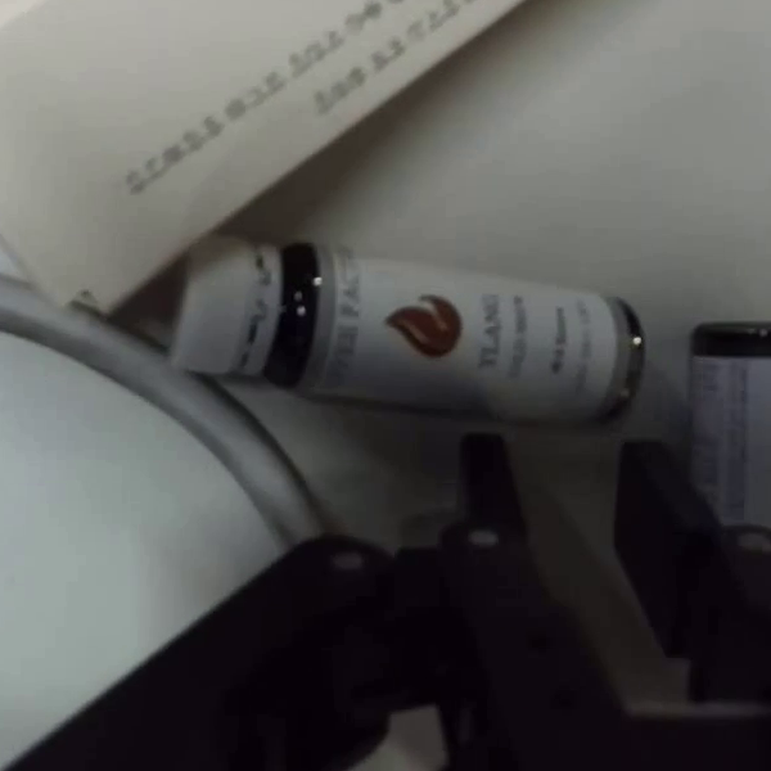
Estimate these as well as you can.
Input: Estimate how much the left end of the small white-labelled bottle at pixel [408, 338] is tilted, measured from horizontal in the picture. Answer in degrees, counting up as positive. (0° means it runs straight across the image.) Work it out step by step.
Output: Ends: left [176, 304]; right [641, 372]
Result: 8
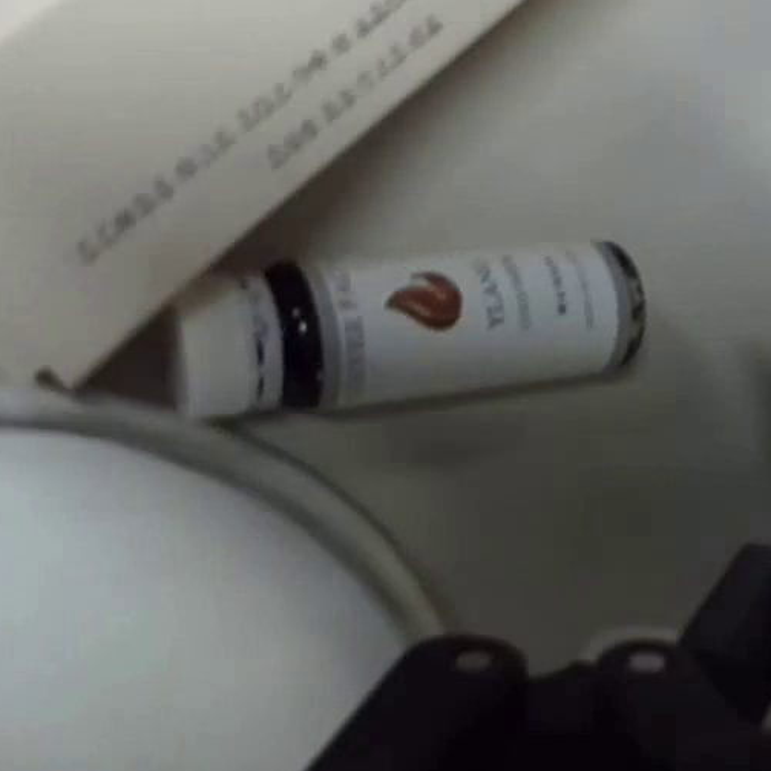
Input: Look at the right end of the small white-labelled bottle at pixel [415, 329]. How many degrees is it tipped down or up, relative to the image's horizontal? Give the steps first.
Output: Ends: right [645, 304]; left [165, 356]
Result: 6 degrees up
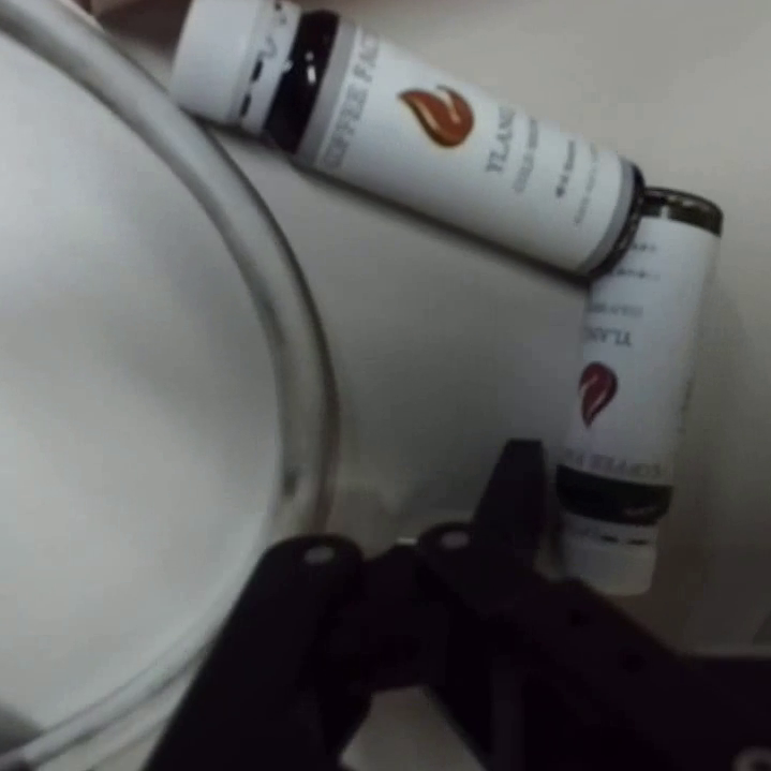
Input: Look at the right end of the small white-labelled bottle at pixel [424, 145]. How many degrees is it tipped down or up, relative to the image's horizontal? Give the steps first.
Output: Ends: right [631, 237]; left [180, 36]
Result: 24 degrees down
